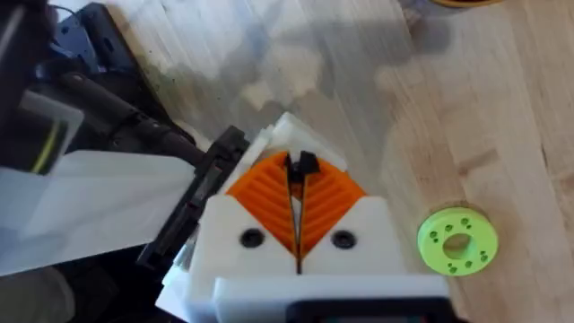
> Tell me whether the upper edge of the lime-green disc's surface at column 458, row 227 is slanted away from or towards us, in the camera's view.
Towards us.
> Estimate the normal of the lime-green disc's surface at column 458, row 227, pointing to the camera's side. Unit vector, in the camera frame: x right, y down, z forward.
[-0.09, 0.27, -0.96]
